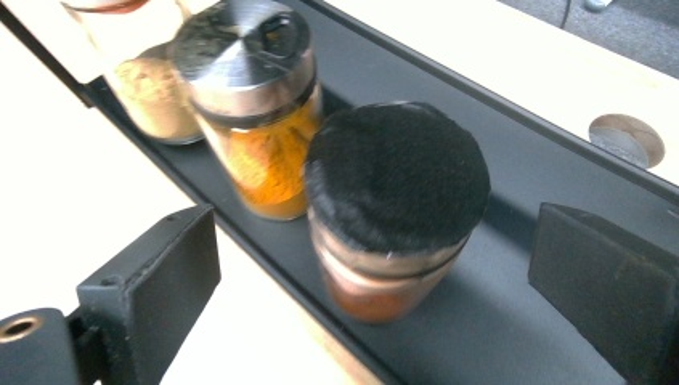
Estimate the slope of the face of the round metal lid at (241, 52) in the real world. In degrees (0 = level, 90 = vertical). 7 degrees
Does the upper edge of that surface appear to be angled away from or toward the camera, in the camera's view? away from the camera
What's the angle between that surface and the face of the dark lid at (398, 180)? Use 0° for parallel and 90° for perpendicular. 6 degrees
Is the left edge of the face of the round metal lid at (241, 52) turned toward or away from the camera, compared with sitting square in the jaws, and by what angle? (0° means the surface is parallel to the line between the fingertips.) away from the camera by 1 degree
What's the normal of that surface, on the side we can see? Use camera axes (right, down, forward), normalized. (-0.01, -0.40, -0.92)
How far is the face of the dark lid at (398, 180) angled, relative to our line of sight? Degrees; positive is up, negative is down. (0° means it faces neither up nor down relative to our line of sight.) 32
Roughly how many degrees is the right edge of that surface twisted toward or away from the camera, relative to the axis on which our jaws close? 0 degrees
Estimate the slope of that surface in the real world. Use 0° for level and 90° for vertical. 2 degrees
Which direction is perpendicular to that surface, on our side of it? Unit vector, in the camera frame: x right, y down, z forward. (0.00, -0.49, -0.87)
